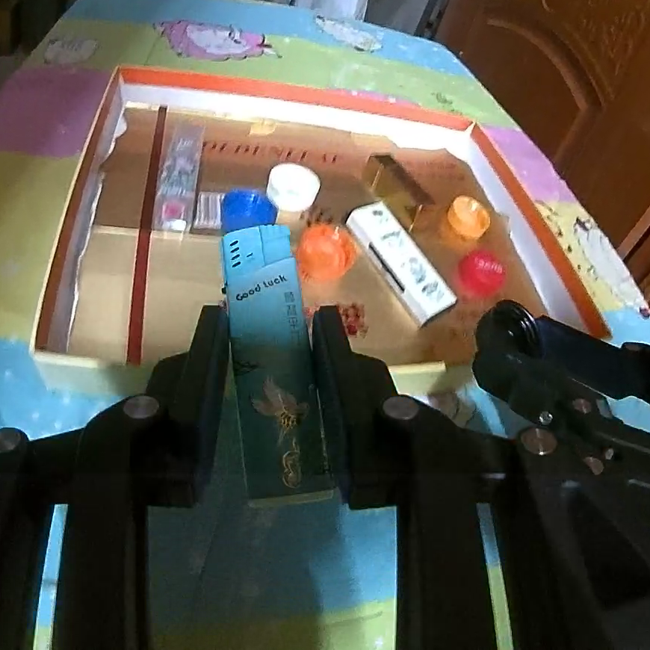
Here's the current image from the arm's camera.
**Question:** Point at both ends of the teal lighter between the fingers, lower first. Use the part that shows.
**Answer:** column 294, row 499 and column 245, row 209

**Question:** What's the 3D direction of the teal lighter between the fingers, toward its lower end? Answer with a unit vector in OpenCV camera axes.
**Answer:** (0.21, 0.90, -0.38)

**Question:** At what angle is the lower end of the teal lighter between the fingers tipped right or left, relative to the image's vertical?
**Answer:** 10 degrees right

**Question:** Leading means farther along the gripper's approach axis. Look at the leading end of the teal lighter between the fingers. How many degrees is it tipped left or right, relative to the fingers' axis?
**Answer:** 11 degrees left

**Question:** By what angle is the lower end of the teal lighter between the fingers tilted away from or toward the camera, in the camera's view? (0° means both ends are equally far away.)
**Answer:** 22 degrees toward the camera

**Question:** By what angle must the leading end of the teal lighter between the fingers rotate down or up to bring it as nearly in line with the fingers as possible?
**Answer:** turn it 35 degrees down

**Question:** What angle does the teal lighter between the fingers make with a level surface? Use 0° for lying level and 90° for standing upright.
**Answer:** 7 degrees

